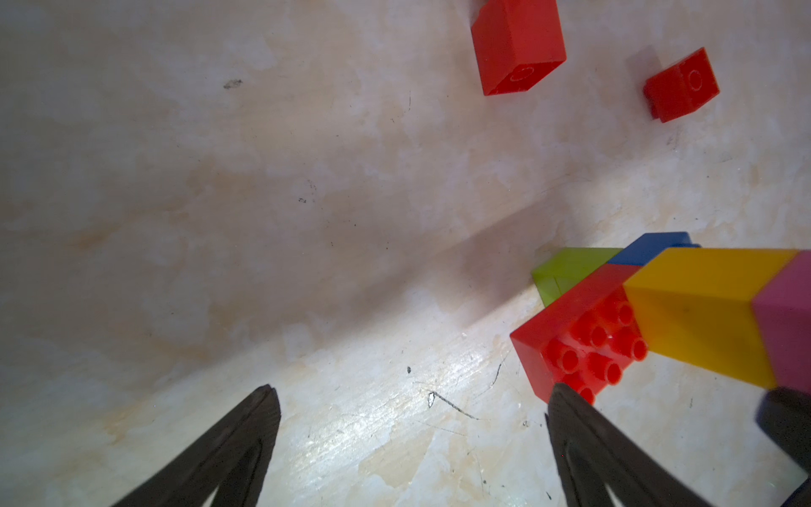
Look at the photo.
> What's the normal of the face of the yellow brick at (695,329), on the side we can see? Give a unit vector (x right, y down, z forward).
x=-0.87, y=0.42, z=-0.27
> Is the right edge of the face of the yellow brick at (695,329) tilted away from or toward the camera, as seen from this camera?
toward
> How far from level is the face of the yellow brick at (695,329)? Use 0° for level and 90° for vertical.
88 degrees
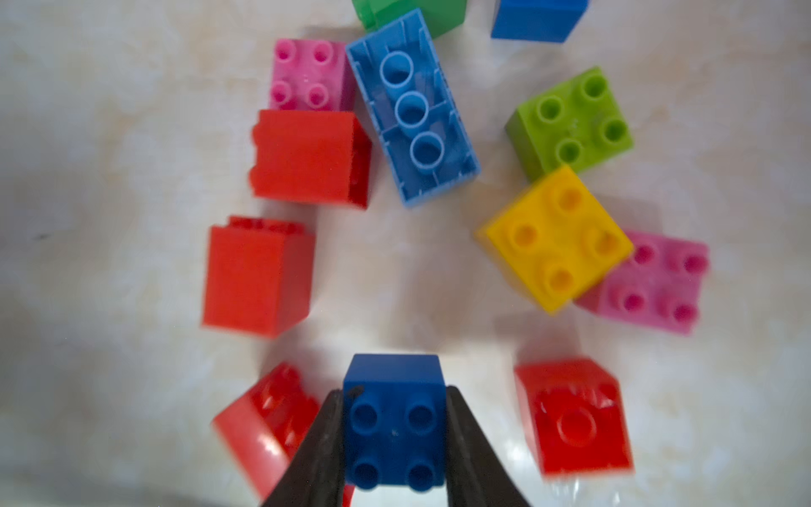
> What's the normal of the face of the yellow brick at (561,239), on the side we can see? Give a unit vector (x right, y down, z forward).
x=-0.11, y=0.11, z=-0.99
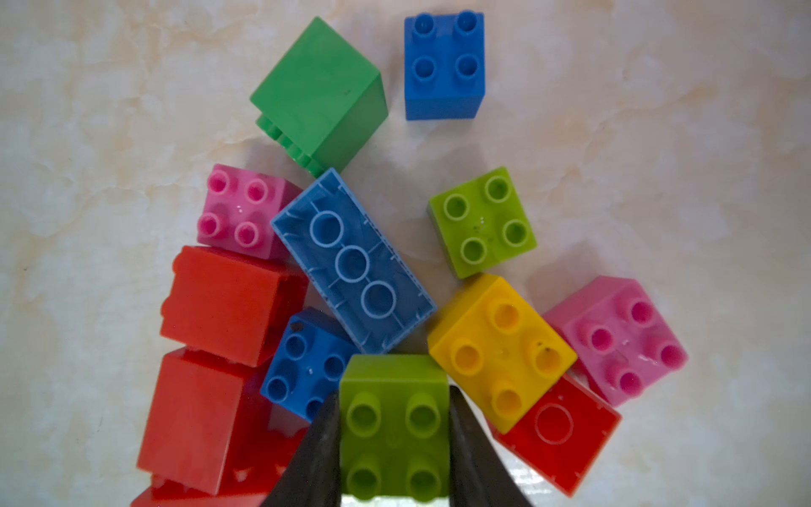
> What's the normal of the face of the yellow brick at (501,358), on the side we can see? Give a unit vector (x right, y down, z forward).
x=-0.01, y=0.02, z=-1.00
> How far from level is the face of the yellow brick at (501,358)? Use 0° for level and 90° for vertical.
2 degrees
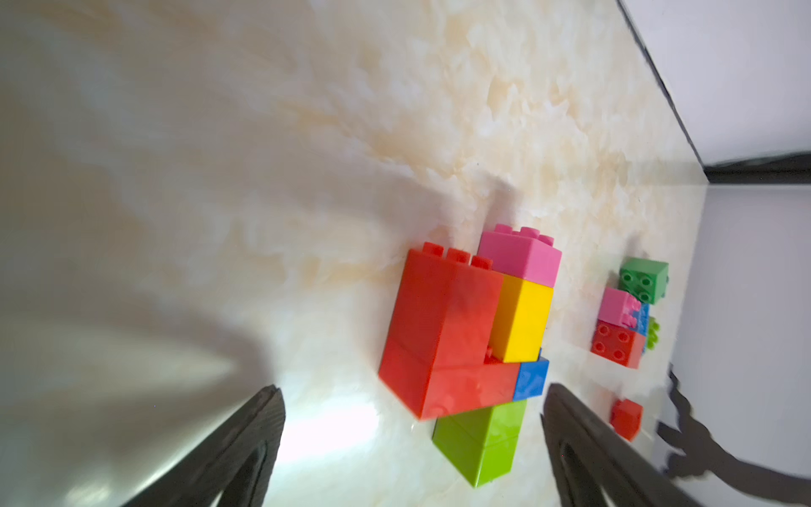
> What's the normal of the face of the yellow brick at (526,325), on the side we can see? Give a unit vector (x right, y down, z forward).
x=0.56, y=0.16, z=-0.81
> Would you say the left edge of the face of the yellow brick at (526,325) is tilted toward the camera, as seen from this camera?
yes
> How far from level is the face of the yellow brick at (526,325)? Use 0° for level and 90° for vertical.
2 degrees
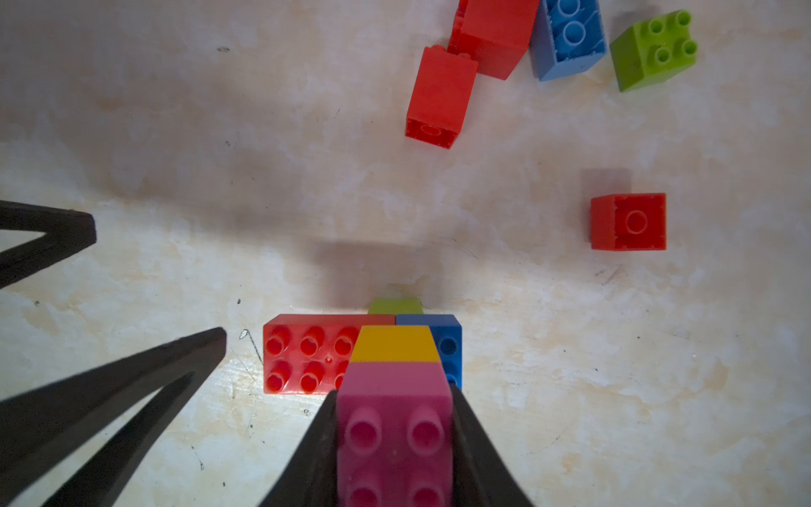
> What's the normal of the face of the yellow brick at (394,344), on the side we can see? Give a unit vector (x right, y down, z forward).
x=0.03, y=-0.99, z=-0.12
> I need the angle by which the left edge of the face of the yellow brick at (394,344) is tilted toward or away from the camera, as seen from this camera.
4 degrees toward
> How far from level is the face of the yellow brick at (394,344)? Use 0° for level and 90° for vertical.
87 degrees
